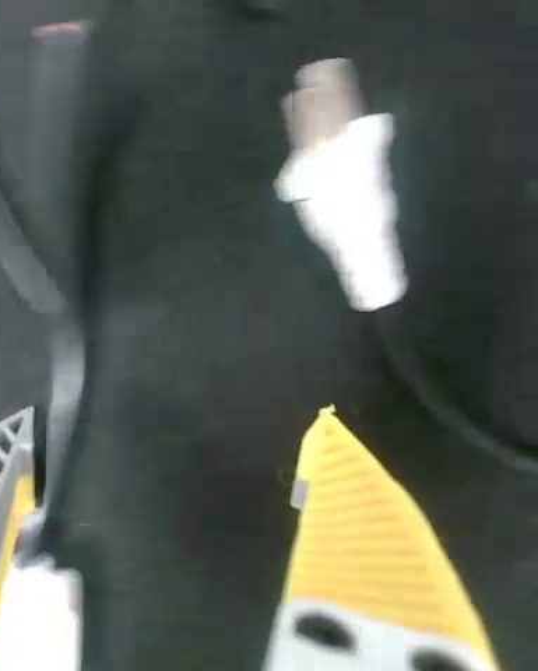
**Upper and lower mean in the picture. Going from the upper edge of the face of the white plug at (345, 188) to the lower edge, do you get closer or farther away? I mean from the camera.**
Farther away.

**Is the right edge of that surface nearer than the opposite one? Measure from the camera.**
No.

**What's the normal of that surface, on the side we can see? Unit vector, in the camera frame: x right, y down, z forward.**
(0.24, 0.39, -0.89)

